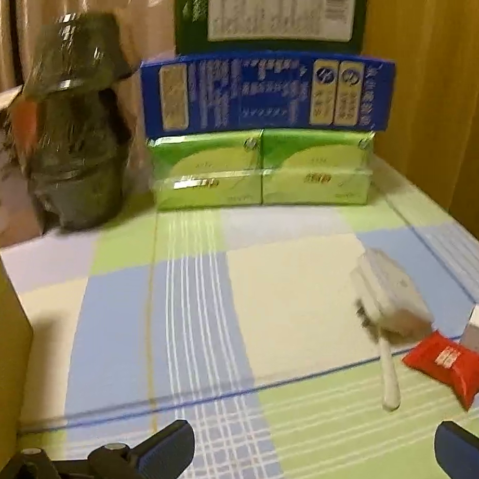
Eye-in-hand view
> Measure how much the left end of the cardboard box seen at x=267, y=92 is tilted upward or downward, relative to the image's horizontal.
Downward by 1 degree.
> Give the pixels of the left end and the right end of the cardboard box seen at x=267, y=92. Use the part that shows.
x=141, y=103 and x=393, y=97
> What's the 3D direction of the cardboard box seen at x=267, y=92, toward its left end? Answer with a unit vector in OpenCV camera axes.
x=-1.00, y=0.07, z=0.00
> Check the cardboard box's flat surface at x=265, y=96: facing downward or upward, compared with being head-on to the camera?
Downward.
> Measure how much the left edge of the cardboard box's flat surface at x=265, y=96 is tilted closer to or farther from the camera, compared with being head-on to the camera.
Closer to the camera by 4 degrees.
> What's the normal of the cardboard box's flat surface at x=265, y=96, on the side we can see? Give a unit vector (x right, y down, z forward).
x=0.03, y=0.54, z=-0.84
